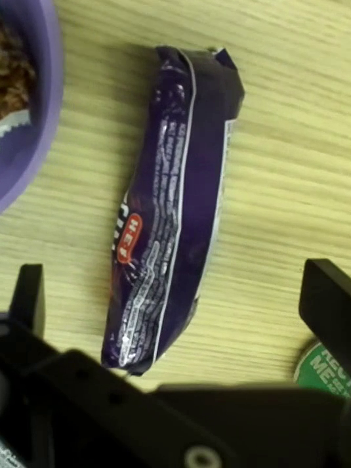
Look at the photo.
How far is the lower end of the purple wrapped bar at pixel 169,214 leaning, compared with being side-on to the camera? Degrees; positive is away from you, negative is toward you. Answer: 27
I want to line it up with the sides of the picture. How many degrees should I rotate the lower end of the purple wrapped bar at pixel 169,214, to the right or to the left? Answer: Turn it 12 degrees right
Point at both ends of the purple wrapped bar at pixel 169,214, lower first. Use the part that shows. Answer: 133,375 and 206,46
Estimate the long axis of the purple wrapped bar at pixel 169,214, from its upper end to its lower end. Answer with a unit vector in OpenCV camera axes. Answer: (-0.20, 0.88, 0.44)
